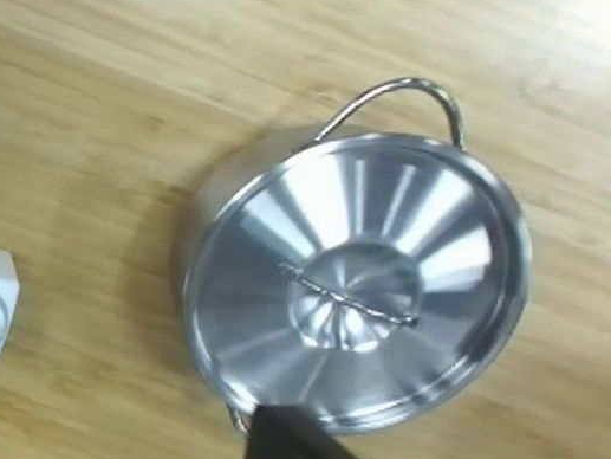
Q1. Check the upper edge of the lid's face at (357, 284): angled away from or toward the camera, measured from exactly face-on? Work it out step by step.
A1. Normal (right, down, forward): x=0.28, y=0.30, z=-0.91
Result: Toward.

